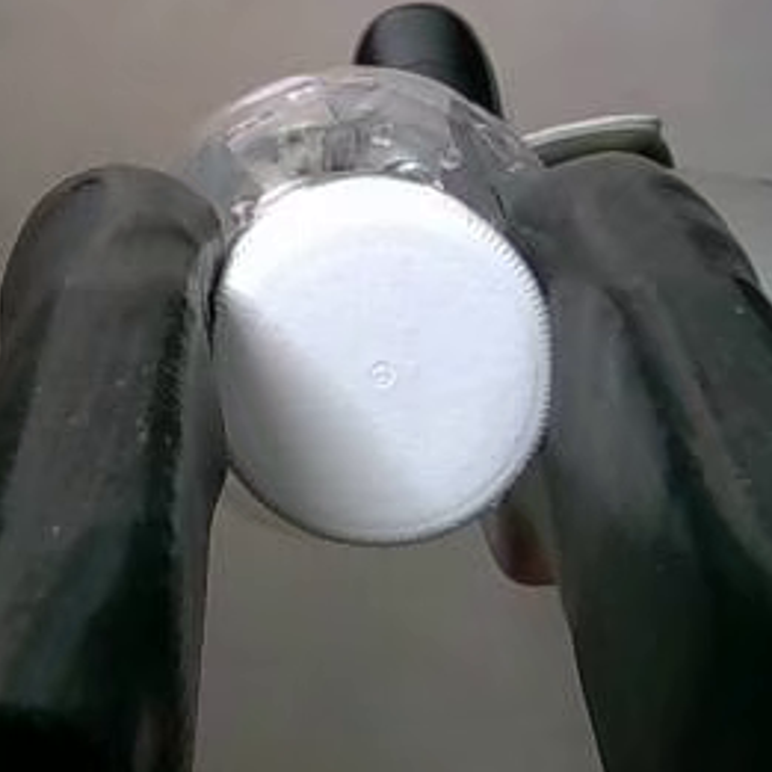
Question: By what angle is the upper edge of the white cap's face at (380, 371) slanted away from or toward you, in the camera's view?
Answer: 15° toward

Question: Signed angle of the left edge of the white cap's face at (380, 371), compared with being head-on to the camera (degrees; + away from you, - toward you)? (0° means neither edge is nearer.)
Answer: 0

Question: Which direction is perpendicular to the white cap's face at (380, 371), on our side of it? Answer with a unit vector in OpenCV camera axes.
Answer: [0.00, 0.28, -0.96]

